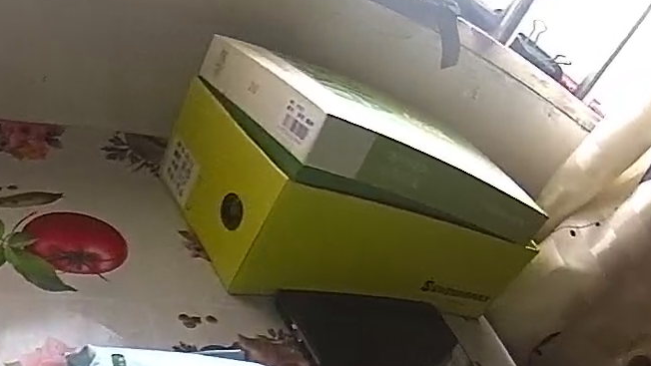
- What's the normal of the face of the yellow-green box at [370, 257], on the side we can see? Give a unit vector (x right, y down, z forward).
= [0.44, 0.60, -0.67]
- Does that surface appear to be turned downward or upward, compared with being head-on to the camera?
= downward
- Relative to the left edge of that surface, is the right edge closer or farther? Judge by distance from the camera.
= farther
